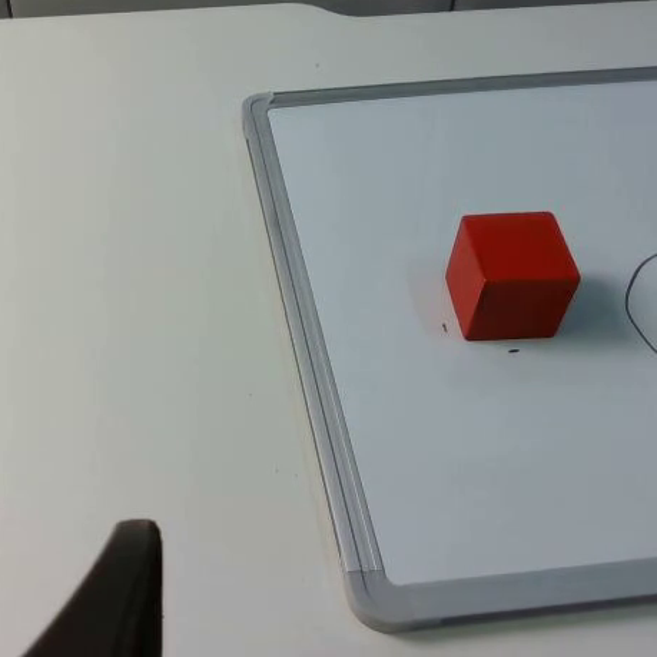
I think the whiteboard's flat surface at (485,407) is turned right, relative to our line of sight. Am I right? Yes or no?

Yes.

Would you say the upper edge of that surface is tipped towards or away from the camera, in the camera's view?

Away.

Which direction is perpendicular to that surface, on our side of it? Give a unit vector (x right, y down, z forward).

(0.09, -0.65, -0.75)

